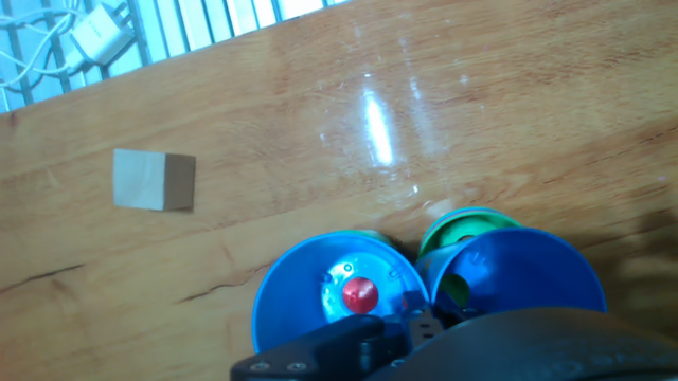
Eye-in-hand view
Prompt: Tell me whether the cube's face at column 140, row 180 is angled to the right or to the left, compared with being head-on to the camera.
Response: left

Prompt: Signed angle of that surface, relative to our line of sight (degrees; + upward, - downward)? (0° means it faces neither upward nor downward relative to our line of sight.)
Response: -2

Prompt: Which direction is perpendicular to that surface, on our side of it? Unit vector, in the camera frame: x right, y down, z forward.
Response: x=-0.17, y=0.04, z=-0.98

